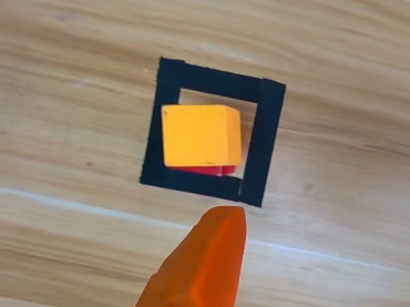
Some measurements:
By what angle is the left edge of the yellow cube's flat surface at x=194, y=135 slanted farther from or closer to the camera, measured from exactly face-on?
19 deg farther
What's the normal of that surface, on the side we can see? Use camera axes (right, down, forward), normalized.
(-0.30, 0.02, -0.95)
